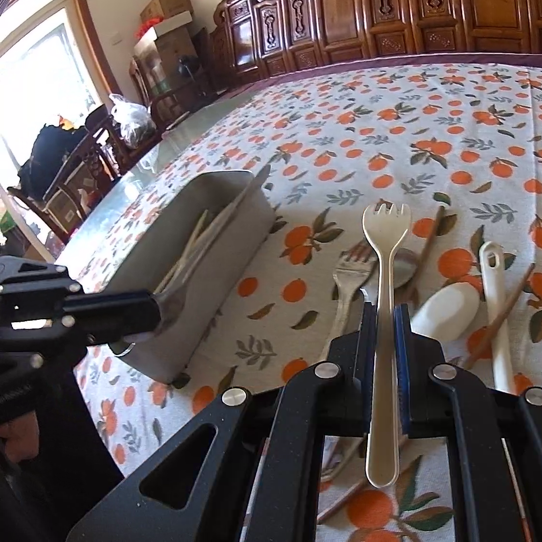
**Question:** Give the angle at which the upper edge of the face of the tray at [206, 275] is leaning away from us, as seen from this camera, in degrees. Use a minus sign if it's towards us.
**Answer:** -15

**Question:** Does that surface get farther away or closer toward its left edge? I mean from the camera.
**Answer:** closer

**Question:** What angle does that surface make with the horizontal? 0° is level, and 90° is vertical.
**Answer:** 88 degrees

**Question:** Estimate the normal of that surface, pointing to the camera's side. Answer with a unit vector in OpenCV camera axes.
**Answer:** x=0.73, y=0.20, z=-0.65

